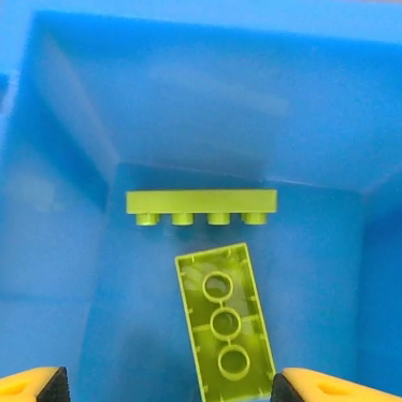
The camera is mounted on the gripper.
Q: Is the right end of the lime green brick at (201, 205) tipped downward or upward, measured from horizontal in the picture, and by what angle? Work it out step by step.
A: Ends: right (276, 203); left (127, 207)
Result: Upward by 2°.
